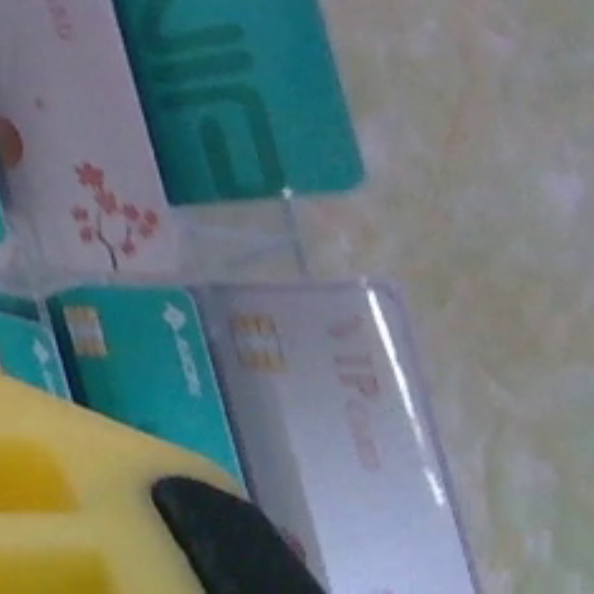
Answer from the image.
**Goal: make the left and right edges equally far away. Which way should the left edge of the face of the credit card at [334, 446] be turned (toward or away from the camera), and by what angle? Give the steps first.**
Normal (right, down, forward): x=-0.11, y=0.40, z=-0.91
Result: turn it toward the camera by 7 deg

